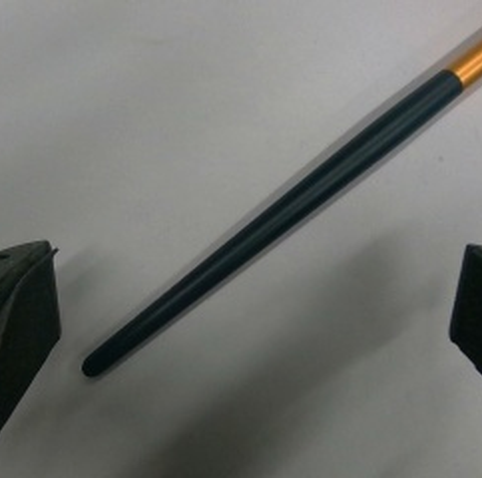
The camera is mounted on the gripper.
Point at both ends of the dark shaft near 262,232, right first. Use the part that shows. 457,76 and 84,373
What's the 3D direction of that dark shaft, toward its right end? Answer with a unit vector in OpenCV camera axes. (0.78, -0.62, 0.07)
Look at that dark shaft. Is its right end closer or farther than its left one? Farther
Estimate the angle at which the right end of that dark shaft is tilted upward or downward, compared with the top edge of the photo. Upward by 39°
